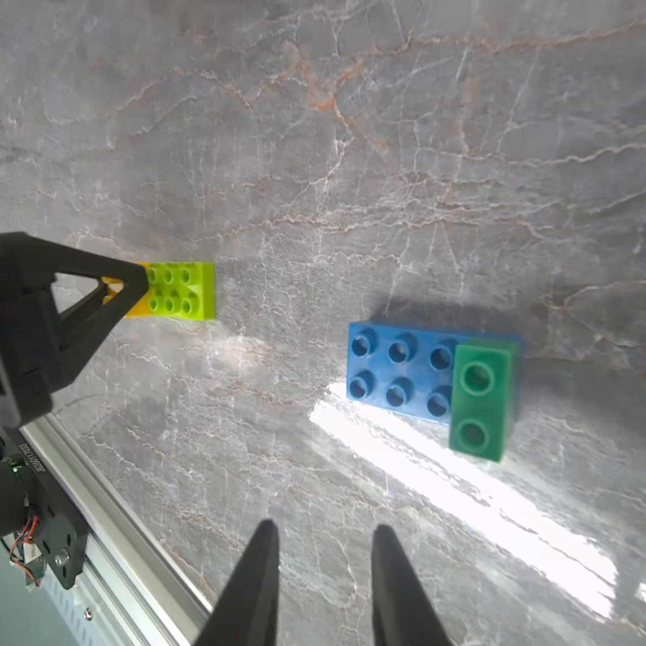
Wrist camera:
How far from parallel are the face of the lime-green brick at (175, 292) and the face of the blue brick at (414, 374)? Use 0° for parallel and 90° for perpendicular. 7°.
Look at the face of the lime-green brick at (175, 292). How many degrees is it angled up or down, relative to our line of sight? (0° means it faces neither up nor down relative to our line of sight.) Down by 8°.
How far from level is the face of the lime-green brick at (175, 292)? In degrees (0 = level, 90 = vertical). 6°.
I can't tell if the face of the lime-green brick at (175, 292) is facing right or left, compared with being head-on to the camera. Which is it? Left.
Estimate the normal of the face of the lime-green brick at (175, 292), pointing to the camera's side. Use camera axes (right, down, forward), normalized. (-0.46, 0.14, -0.88)
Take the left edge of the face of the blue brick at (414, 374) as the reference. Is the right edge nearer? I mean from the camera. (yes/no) Yes.
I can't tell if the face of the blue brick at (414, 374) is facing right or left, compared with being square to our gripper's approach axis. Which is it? Left.
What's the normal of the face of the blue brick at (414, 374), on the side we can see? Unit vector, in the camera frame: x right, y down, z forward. (-0.53, 0.03, -0.85)
